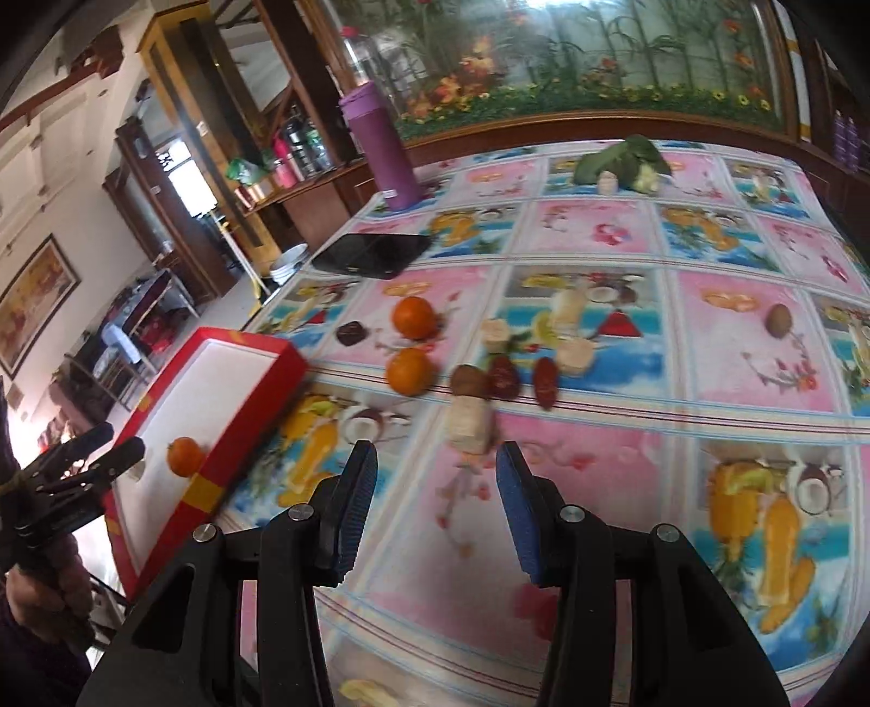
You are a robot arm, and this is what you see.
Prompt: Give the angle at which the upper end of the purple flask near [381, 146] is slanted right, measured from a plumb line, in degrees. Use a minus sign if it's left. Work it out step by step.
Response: Ends: upper [353, 88]; lower [409, 207]
Axis, lower to upper (right, down, forward): x=-0.34, y=-0.67, z=-0.66
Up: x=-0.32, y=-0.67, z=-0.66
Result: -1

